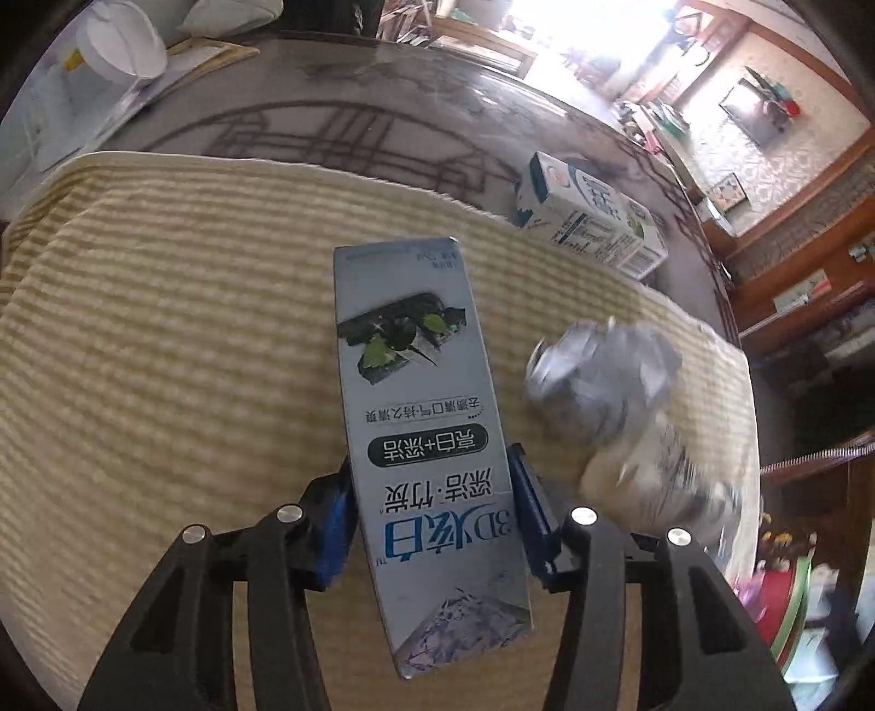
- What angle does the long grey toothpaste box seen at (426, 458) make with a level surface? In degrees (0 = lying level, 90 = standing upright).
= 2°
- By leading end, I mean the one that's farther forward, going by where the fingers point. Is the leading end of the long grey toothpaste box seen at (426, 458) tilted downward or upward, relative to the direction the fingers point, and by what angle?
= up by 59°
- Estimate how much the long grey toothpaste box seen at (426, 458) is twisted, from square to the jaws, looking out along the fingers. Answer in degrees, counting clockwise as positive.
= -11
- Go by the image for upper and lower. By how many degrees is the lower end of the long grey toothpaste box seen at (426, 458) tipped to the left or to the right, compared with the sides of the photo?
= right by 9°
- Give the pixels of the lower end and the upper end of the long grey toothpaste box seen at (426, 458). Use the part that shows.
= (465, 671) and (395, 238)
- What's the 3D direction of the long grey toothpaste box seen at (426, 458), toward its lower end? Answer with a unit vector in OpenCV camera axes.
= x=0.16, y=0.94, z=-0.30
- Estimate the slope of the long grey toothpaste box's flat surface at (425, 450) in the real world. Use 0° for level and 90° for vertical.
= 7°
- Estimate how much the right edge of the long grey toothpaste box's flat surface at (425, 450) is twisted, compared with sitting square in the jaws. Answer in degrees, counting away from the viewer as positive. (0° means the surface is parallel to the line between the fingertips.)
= 10
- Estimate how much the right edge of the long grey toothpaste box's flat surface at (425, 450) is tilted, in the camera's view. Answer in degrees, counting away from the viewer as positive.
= 9
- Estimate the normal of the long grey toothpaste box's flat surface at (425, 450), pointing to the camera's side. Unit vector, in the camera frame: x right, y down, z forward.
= x=0.19, y=-0.31, z=-0.93
